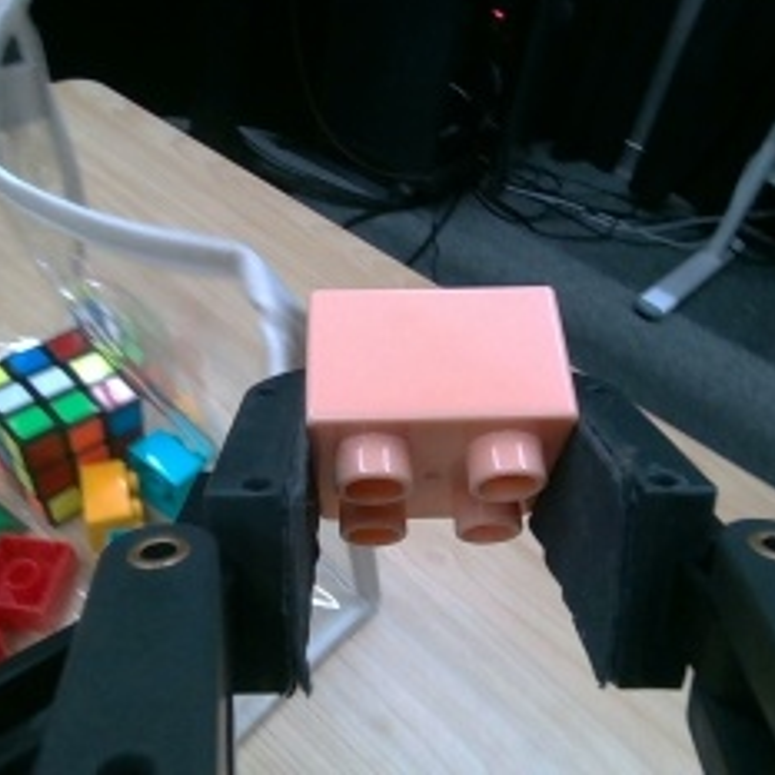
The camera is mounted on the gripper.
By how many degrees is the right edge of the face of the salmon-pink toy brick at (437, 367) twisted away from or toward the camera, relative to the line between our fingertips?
0°
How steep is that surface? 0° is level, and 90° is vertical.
16°
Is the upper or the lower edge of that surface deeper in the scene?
upper
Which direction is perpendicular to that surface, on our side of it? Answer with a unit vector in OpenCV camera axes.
[0.04, -0.52, -0.85]
